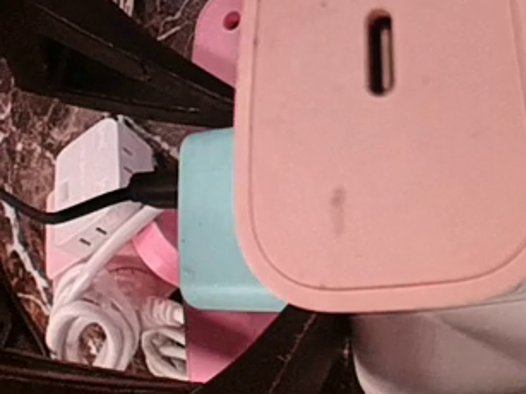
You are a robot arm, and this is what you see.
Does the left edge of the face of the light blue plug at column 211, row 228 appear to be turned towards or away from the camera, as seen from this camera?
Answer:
Away.
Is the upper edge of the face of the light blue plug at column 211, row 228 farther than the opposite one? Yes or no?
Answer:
Yes.
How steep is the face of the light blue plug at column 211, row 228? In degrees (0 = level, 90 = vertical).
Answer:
5 deg.
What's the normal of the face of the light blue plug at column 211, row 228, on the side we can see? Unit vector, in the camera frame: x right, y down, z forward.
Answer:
[-0.47, -0.18, -0.86]
